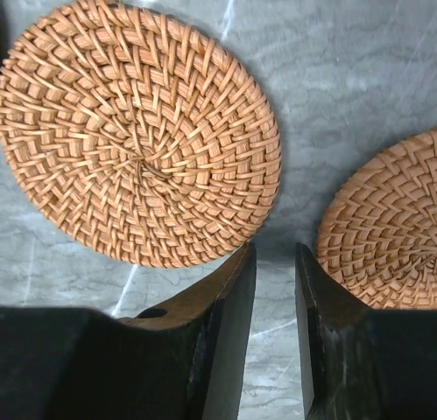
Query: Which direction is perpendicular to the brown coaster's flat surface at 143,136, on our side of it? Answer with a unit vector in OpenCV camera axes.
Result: (-0.15, 0.50, -0.85)
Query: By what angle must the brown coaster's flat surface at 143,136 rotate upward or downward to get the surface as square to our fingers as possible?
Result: turn it down by 21°
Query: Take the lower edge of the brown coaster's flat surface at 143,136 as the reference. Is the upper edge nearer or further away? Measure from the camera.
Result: nearer
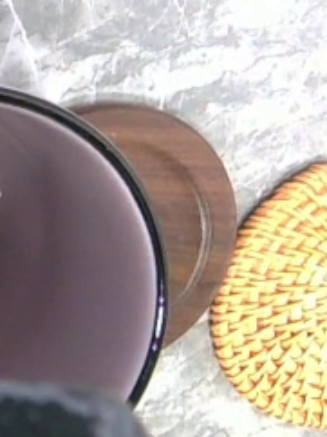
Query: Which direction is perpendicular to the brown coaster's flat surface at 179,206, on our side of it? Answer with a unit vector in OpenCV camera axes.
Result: (0.52, 0.29, -0.80)
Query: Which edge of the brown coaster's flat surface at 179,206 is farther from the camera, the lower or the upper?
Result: lower
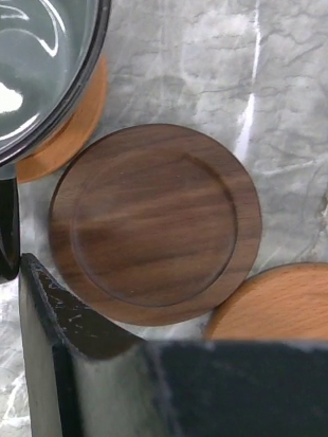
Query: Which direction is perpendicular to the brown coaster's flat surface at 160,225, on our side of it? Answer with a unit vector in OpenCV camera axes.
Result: (0.19, 0.15, -0.97)
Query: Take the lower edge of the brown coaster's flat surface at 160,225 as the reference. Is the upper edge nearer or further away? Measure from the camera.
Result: nearer
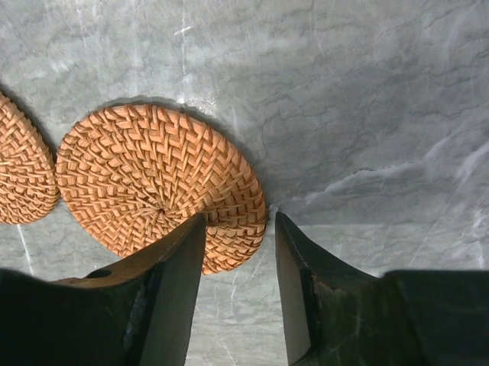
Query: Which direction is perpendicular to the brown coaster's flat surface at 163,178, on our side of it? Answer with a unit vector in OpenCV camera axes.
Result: (-0.16, 0.56, -0.81)
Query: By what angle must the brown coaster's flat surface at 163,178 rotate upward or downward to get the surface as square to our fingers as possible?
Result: turn it down by 16°
